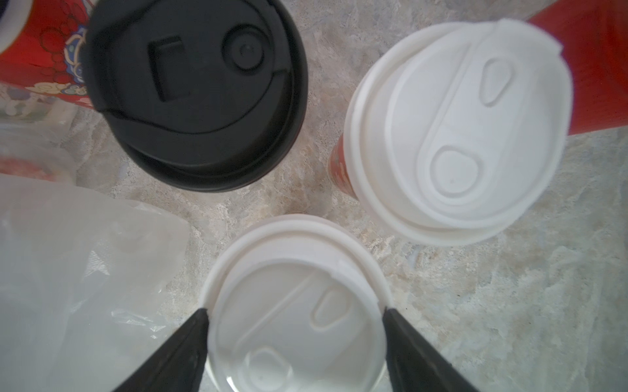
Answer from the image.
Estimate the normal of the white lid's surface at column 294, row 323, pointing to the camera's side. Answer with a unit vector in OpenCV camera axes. (0.08, 0.06, -1.00)
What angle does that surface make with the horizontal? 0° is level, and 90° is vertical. 1°
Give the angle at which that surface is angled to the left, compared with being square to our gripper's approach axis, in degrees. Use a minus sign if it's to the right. -1
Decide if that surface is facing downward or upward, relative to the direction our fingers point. up
